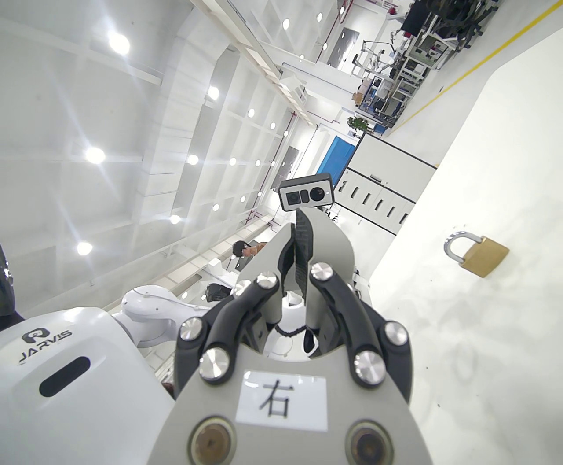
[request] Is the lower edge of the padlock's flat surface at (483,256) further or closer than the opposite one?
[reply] Further.
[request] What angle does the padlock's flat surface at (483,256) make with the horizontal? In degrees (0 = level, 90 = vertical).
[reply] 84 degrees.
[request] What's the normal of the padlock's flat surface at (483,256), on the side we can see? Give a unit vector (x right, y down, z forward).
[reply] x=-0.41, y=0.36, z=-0.84
